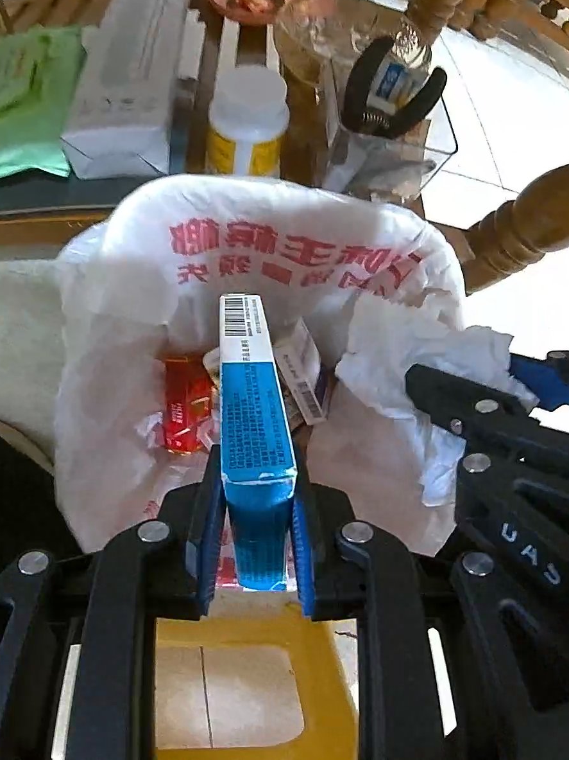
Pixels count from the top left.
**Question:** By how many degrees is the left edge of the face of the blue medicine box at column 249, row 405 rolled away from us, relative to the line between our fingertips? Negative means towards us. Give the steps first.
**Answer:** Normal (right, down, forward): (0.00, -0.82, -0.58)
Line between the fingertips: (1.00, 0.00, 0.08)
Result: 3

